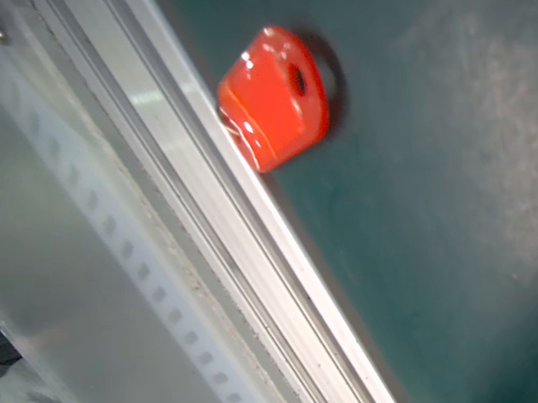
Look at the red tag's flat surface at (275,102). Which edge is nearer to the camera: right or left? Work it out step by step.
Normal (right, down, forward): [-0.80, 0.27, -0.53]
Result: right
